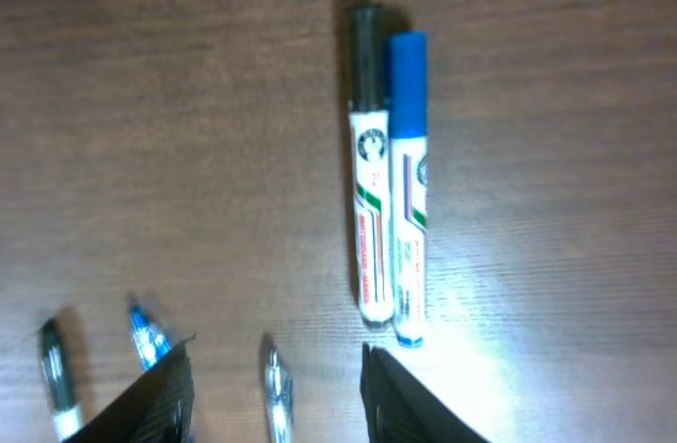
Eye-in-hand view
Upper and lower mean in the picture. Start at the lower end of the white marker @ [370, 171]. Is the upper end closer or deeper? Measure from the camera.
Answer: closer
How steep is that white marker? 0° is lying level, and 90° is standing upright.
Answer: 0 degrees
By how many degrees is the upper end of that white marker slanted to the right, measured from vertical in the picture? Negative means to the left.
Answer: -2
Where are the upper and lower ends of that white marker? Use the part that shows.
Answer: [363, 3] and [375, 326]
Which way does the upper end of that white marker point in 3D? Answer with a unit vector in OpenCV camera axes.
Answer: (-0.06, -0.93, -0.36)
